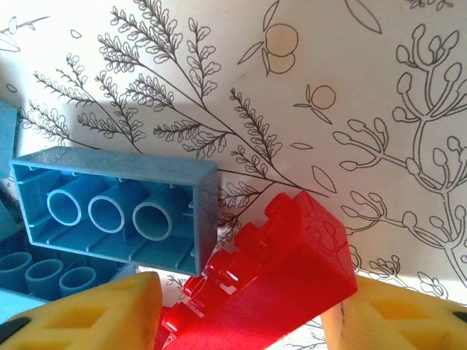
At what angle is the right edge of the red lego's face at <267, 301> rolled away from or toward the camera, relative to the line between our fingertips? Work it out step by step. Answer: Normal (right, down, forward): [-0.24, 0.35, -0.91]
Line between the fingertips: [1.00, -0.02, -0.01]
Result: toward by 14°
